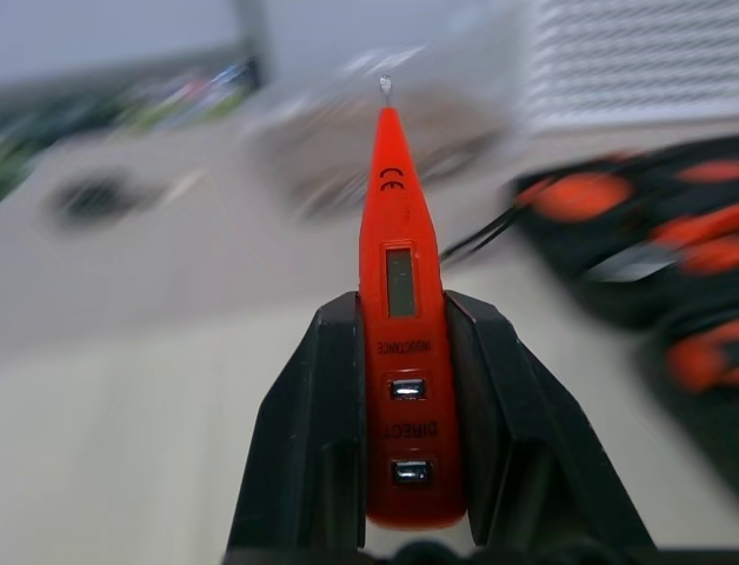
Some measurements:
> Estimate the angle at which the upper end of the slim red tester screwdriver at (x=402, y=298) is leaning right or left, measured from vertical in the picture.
5° left
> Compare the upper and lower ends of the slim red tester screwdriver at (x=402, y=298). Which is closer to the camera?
lower
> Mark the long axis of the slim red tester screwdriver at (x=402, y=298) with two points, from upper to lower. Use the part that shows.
(x=384, y=76) and (x=420, y=527)
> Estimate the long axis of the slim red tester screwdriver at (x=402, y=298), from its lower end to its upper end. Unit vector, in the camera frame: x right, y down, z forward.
x=-0.03, y=-0.85, z=0.53
